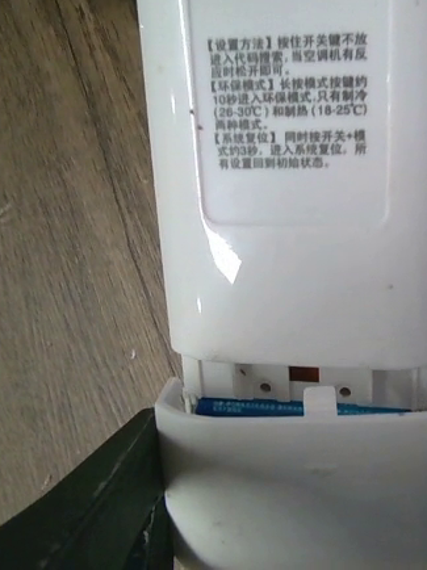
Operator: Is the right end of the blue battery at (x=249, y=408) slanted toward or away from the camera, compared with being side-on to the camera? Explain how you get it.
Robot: Ends: right (x=303, y=409); left (x=195, y=406)
Axis, left to right (right, down, forward): (0.95, 0.00, -0.31)
Result: Toward
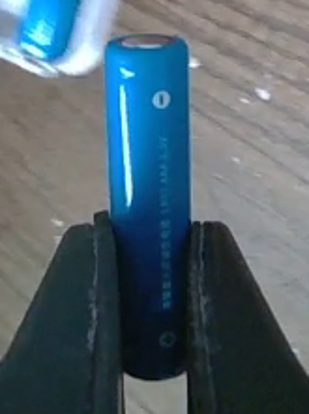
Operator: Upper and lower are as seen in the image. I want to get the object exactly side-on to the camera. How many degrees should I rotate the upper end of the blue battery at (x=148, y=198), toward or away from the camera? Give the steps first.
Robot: Ends: upper (x=139, y=36); lower (x=158, y=379)
Axis, lower to upper (right, down, forward): (-0.06, -0.92, -0.38)
Result: Turn it 23 deg away from the camera
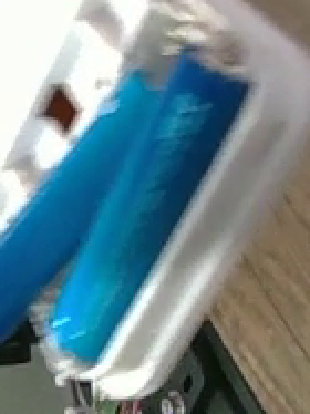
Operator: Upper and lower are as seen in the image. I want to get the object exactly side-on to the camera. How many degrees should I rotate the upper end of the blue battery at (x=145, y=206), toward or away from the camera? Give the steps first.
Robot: Ends: upper (x=221, y=65); lower (x=65, y=351)
Axis, lower to upper (right, down, forward): (0.45, -0.81, -0.39)
Result: Turn it 24 deg away from the camera
